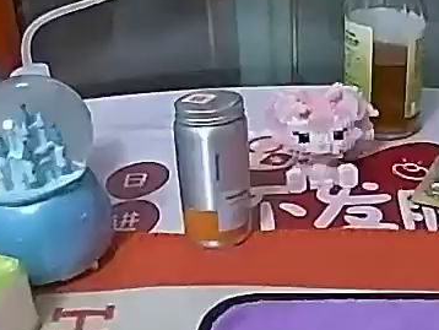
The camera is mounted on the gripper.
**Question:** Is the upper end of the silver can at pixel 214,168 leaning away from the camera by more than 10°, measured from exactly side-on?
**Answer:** no

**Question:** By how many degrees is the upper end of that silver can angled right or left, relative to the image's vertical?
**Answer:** left by 6°

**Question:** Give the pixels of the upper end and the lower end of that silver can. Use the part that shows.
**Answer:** 206,89 and 222,247

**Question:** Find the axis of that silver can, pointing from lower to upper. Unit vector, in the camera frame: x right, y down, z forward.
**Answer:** [-0.10, -0.93, -0.35]

